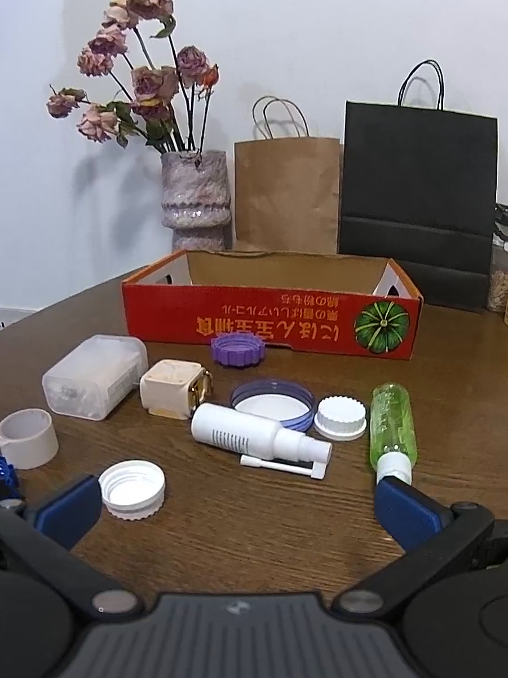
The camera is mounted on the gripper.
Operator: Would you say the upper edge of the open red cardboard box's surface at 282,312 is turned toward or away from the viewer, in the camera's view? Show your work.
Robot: Normal (right, down, forward): (-0.16, 0.41, -0.90)
Result: Toward the viewer.
